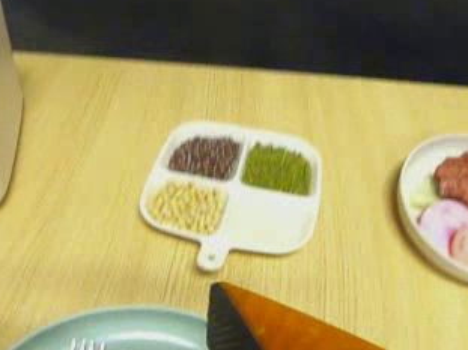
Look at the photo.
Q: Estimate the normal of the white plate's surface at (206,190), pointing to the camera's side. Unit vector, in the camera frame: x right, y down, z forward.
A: x=0.07, y=-0.73, z=-0.68
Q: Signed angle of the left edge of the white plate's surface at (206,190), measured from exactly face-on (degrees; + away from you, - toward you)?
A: -4
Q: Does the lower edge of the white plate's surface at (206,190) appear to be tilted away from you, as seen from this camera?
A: no
